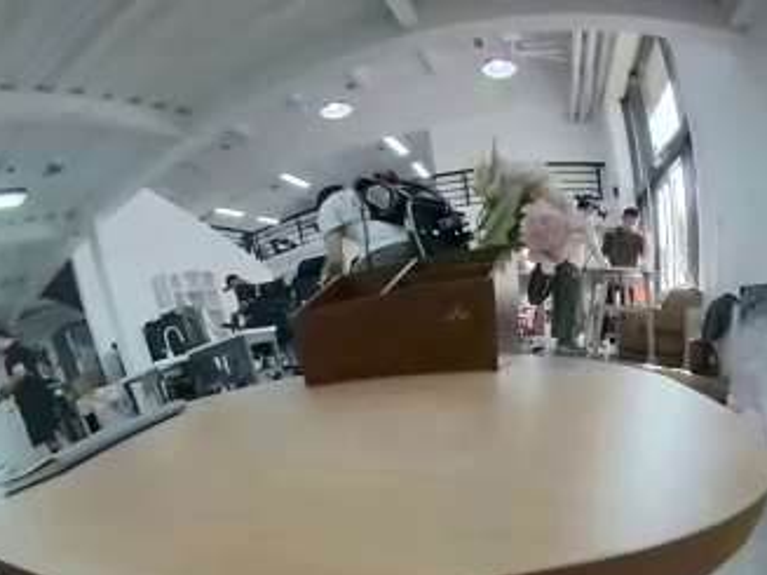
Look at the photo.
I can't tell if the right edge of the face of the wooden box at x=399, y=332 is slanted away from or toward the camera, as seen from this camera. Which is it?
Toward the camera
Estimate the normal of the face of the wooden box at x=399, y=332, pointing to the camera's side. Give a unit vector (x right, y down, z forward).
x=-0.42, y=-0.09, z=-0.90
